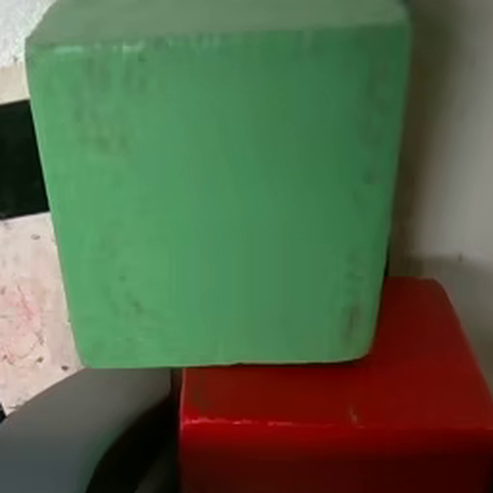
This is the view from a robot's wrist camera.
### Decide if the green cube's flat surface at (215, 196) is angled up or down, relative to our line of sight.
down

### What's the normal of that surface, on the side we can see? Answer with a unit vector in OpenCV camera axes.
x=0.01, y=0.40, z=-0.92

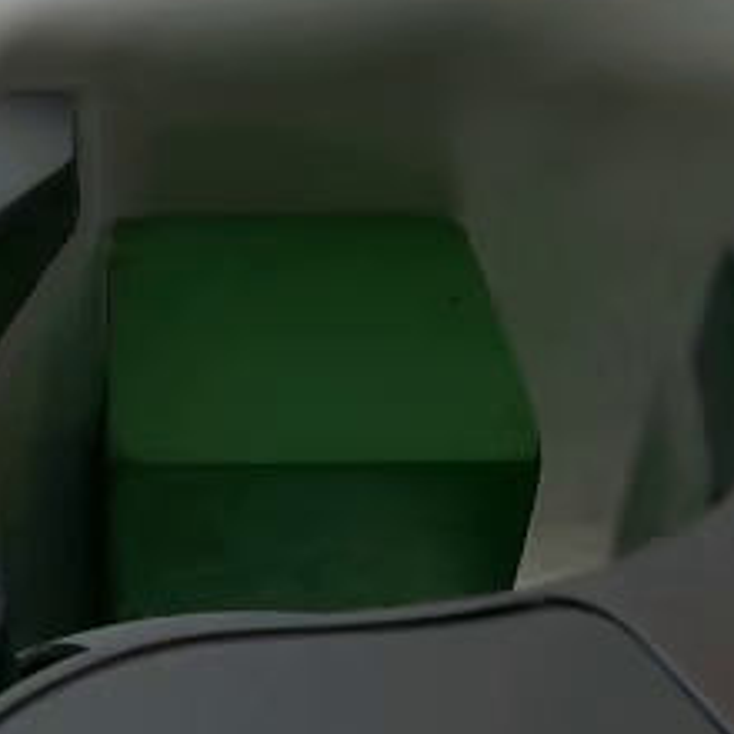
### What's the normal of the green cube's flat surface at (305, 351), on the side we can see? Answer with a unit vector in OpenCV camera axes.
x=0.10, y=-0.76, z=-0.64

